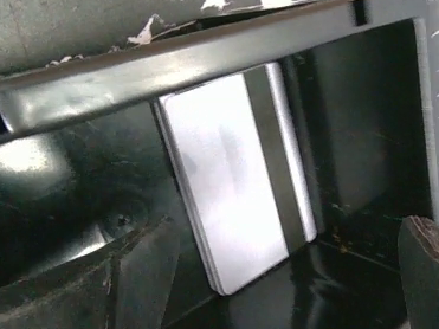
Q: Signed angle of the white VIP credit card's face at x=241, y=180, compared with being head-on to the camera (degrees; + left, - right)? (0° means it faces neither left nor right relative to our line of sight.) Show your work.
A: Normal (right, down, forward): x=0.48, y=0.15, z=-0.86
Result: -32
